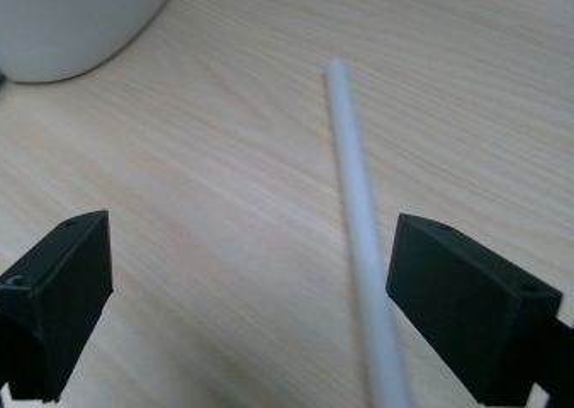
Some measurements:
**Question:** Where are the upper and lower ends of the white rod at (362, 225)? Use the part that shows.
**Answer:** (333, 59) and (393, 407)

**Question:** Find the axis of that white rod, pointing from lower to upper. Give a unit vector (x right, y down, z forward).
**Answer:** x=-0.05, y=-0.87, z=0.49

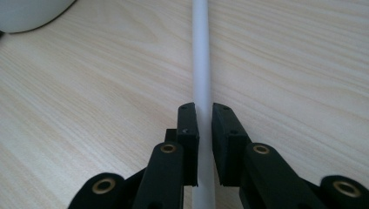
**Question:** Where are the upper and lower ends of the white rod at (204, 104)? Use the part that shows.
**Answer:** (198, 0) and (209, 208)

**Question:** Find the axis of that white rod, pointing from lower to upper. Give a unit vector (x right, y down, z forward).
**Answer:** x=-0.01, y=-0.93, z=0.36

